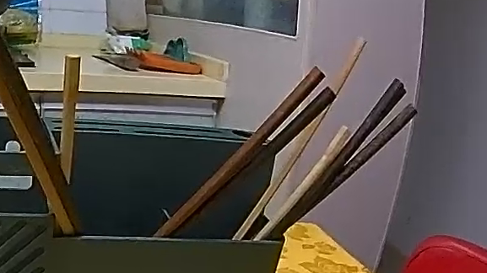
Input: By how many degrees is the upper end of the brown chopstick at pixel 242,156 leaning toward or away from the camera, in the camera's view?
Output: toward the camera by 7°
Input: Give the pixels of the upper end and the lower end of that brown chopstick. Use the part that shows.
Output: 320,70 and 158,239
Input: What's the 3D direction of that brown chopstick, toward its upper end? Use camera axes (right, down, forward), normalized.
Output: [0.70, -0.71, -0.09]
